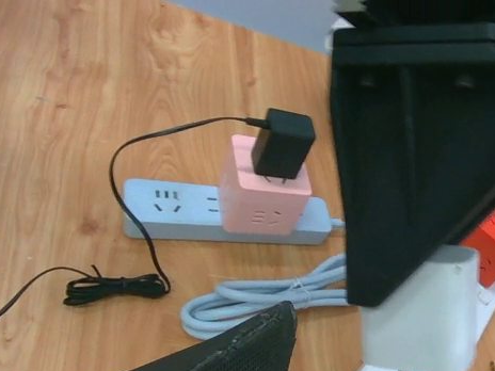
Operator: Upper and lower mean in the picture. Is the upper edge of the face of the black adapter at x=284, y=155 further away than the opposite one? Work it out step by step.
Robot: Normal (right, down, forward): (0.02, 0.75, -0.66)
Result: no
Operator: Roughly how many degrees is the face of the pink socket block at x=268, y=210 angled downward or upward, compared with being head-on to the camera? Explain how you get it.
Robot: Normal (right, down, forward): (0.11, 0.75, -0.65)
Result: 52 degrees down
